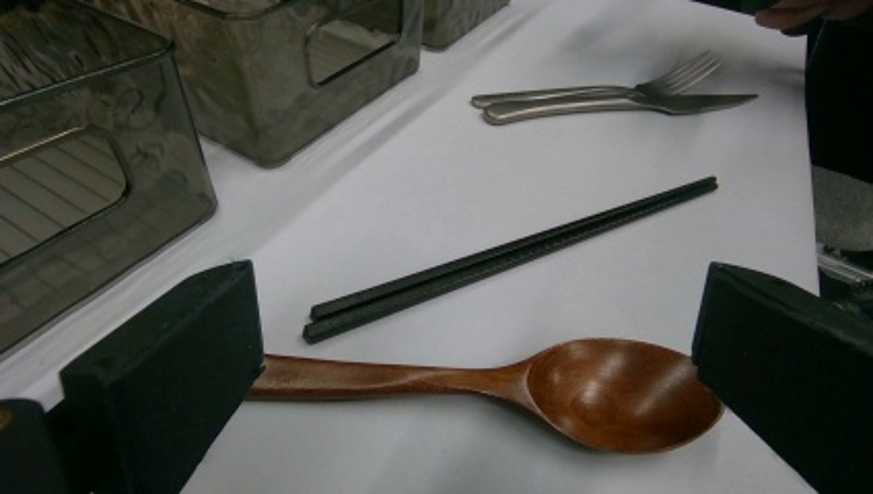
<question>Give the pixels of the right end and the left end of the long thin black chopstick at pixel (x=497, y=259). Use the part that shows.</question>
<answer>(x=715, y=182) and (x=301, y=328)</answer>
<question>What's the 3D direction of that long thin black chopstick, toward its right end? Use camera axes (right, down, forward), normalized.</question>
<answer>[0.88, -0.28, 0.38]</answer>
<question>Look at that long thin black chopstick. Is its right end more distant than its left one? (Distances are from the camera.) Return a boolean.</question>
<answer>true</answer>
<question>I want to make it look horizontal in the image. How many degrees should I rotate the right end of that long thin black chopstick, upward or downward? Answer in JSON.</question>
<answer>{"turn": "down", "degrees": 19}</answer>
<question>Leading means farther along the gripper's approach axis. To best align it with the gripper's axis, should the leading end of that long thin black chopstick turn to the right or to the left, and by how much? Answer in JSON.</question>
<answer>{"turn": "left", "degrees": 63}</answer>
